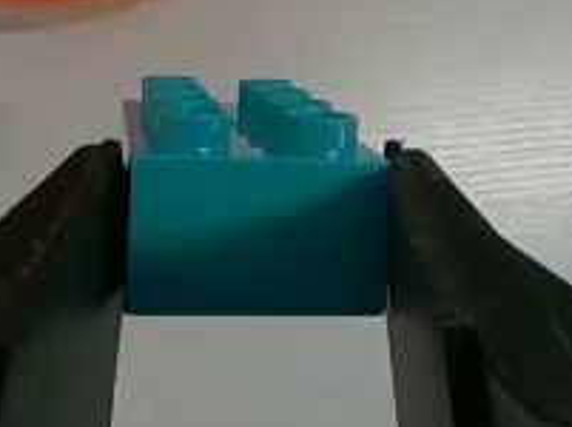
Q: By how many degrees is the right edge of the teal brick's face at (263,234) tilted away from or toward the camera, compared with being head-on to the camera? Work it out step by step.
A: Normal (right, down, forward): (0.11, 0.24, -0.97)
Result: Away from the camera by 5°.
